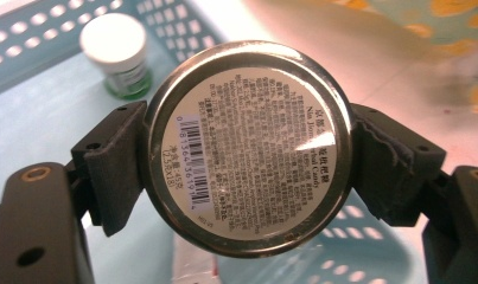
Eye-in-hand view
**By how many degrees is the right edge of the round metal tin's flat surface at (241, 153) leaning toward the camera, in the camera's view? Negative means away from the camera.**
-4

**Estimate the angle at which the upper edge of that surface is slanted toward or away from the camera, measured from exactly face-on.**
toward the camera by 7°

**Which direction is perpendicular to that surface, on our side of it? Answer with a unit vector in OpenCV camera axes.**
(0.06, 0.08, -0.99)

